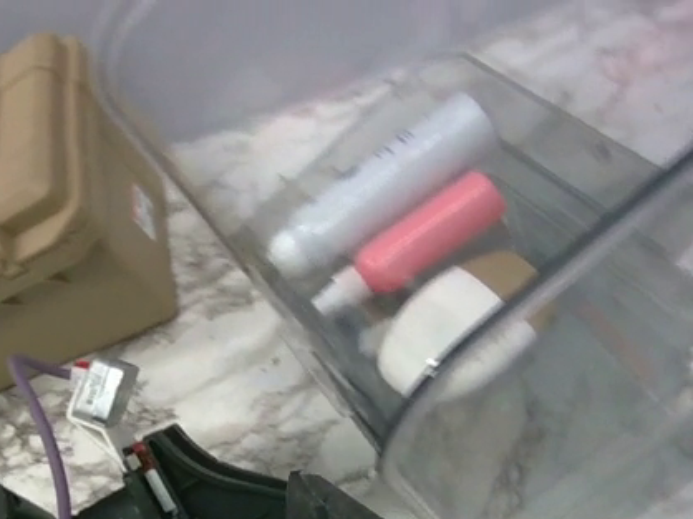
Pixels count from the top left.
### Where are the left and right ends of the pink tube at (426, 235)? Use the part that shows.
(363, 280) and (496, 187)

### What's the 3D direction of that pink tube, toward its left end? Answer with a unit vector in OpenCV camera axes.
[-0.82, 0.58, -0.06]

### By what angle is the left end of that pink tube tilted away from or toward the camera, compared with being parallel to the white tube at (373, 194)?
0°

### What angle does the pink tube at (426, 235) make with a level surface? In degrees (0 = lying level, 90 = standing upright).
0°

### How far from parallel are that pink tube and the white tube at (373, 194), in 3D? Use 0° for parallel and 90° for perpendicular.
1°

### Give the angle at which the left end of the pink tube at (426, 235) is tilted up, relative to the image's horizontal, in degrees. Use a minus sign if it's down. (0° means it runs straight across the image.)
-35

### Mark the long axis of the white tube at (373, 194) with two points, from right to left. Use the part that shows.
(485, 112) and (276, 266)

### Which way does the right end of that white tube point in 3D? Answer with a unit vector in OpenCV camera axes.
[0.81, -0.58, 0.06]

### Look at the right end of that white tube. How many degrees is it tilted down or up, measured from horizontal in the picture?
36° up

